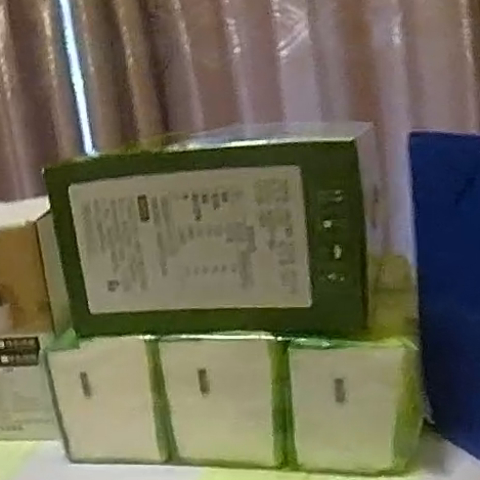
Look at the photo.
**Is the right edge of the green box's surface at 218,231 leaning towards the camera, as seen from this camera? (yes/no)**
Yes.

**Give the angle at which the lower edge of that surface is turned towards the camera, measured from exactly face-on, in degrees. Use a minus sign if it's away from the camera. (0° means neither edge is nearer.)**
-10

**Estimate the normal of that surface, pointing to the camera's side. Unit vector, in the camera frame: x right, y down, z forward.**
[-0.20, 0.19, -0.96]

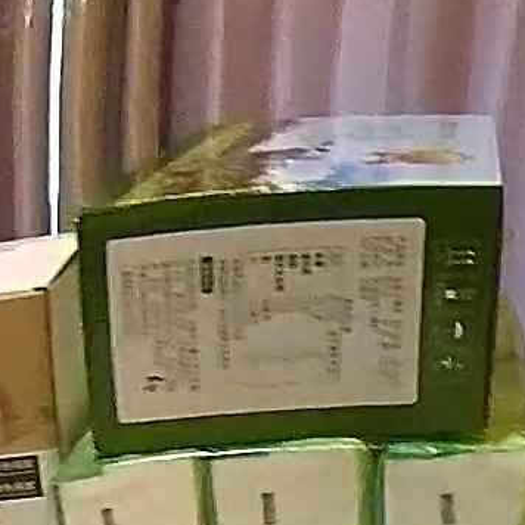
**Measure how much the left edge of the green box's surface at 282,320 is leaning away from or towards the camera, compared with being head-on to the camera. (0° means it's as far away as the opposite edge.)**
Away from the camera by 8°.

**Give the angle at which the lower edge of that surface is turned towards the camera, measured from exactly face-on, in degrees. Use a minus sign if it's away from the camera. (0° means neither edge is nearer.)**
-16

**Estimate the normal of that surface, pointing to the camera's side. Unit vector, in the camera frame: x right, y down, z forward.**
[-0.15, 0.22, -0.96]

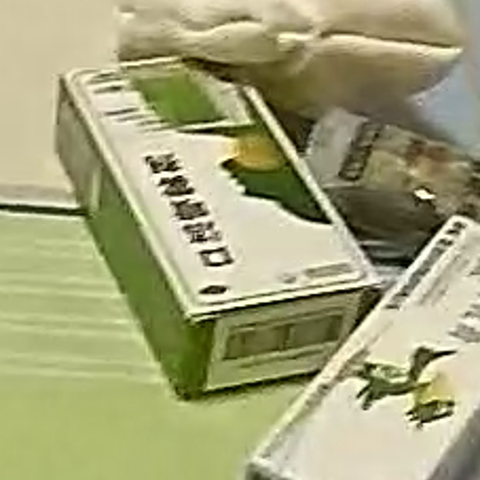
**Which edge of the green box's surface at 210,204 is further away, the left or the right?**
The right edge.

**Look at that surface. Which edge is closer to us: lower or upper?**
The lower edge.

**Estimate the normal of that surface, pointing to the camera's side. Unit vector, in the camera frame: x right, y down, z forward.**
[0.12, -0.76, -0.64]

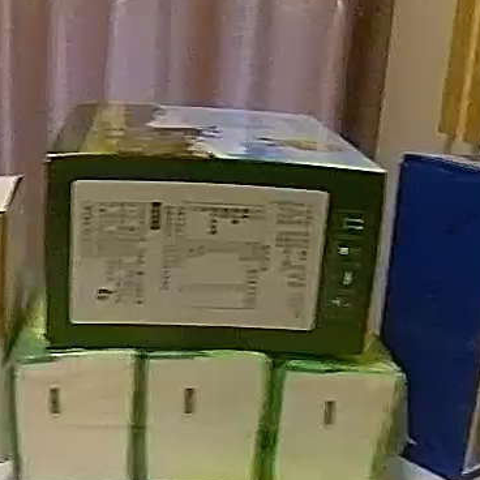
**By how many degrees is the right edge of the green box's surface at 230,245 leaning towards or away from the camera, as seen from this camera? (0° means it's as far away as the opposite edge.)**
Away from the camera by 5°.

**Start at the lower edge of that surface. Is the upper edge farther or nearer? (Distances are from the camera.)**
Nearer.

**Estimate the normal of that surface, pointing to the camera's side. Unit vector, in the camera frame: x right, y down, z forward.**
[0.10, 0.23, -0.97]

